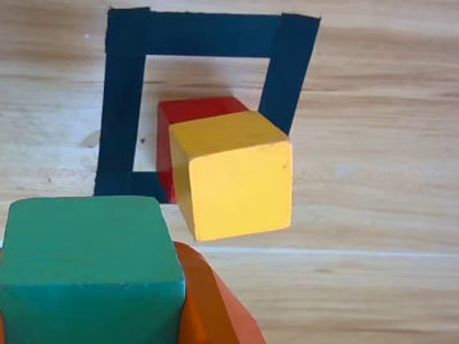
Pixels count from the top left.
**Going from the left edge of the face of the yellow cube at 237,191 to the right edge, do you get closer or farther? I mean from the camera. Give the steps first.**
Normal (right, down, forward): (0.28, 0.38, -0.88)
Result: farther

